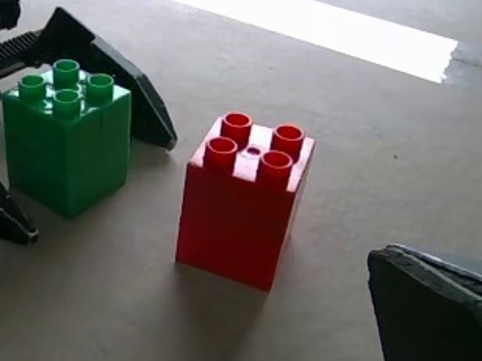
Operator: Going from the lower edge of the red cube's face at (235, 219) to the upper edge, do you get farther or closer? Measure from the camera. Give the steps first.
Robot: Normal (right, down, forward): [-0.26, 0.47, -0.84]
Result: Closer
